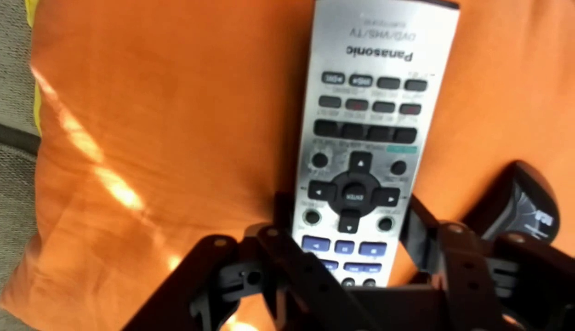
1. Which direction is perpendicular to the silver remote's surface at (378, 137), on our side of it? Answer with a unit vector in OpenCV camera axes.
(-0.01, 0.35, -0.94)
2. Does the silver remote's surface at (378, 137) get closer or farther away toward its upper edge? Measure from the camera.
closer
